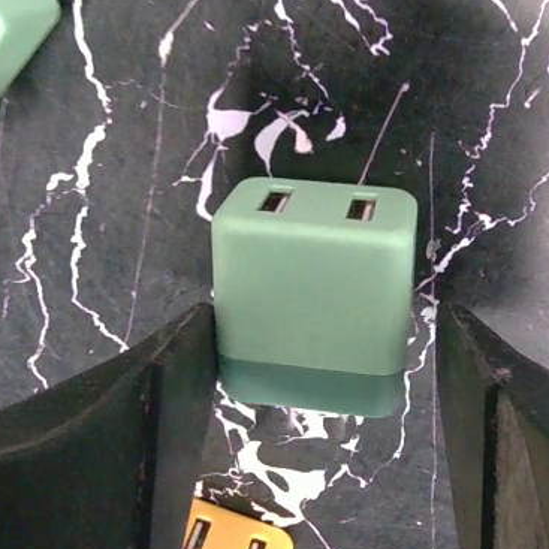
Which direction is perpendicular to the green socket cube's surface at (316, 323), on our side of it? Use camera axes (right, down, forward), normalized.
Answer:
[-0.23, 0.46, -0.85]
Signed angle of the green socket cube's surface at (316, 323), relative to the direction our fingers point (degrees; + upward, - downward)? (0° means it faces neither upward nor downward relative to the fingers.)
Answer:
25
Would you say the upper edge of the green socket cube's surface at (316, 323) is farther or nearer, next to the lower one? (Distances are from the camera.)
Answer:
Nearer
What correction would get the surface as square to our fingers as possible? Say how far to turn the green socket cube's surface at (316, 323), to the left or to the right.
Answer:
Turn it right by 9 deg
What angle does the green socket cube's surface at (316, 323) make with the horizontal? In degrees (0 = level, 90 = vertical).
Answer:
4 deg
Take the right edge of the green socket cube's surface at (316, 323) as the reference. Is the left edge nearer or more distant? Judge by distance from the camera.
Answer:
More distant
